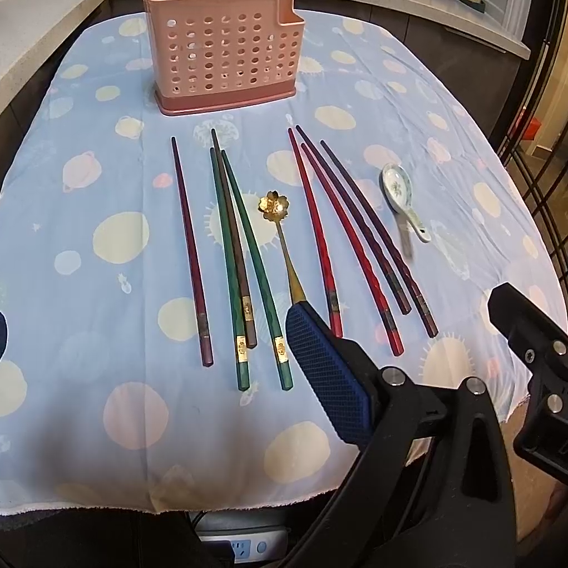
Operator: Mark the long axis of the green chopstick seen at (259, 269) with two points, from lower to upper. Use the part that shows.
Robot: (288, 390) and (222, 150)
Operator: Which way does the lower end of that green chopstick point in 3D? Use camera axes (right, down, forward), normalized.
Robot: (0.28, 0.88, -0.38)
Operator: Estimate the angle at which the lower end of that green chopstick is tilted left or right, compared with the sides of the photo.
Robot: Right by 15°.
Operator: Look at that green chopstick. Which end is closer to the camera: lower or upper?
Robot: Lower.
